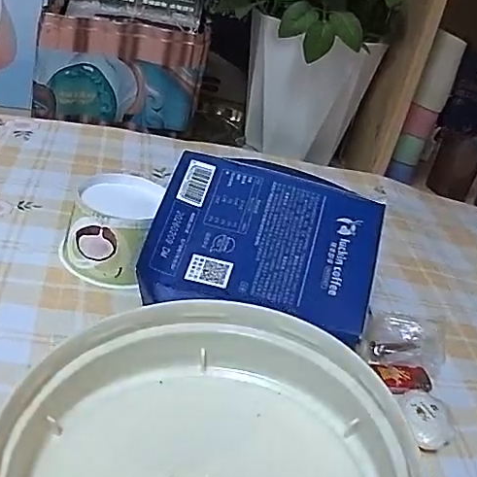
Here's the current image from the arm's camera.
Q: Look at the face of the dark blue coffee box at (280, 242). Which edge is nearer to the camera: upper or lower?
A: The lower edge
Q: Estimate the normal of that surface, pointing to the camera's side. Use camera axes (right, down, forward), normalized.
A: [0.04, -0.57, -0.82]
